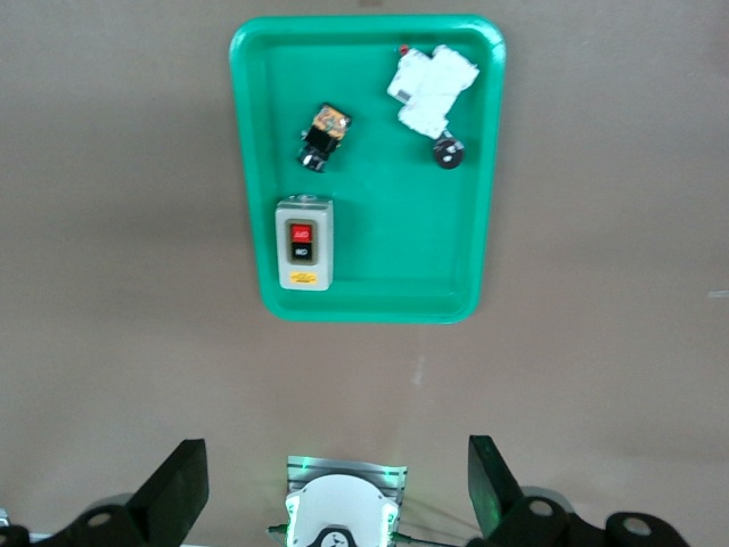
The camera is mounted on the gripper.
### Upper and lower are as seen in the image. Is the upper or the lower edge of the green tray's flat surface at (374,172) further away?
Lower

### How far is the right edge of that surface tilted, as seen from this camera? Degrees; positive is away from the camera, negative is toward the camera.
-2

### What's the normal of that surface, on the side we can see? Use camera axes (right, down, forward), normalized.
x=-0.06, y=0.45, z=-0.89

